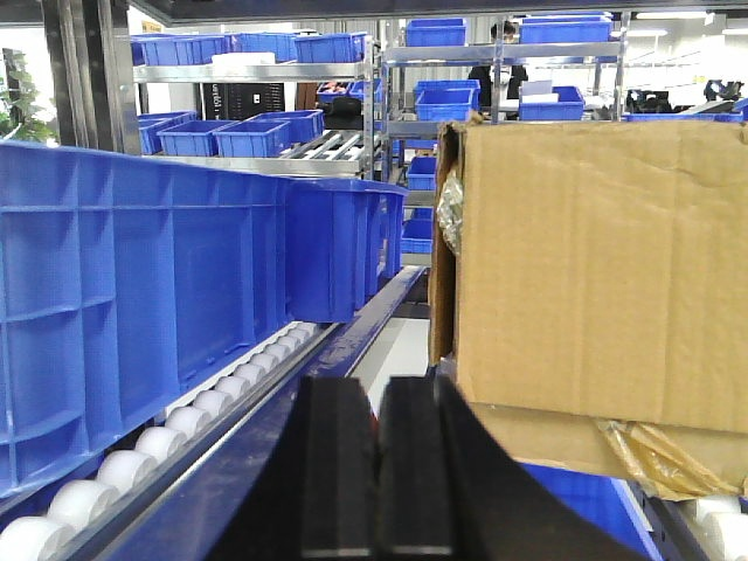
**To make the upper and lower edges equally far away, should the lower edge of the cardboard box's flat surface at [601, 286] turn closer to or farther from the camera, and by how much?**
turn it 6 degrees closer to the camera

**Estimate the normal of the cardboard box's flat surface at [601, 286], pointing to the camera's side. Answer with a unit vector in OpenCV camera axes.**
[-0.26, 0.09, -0.96]

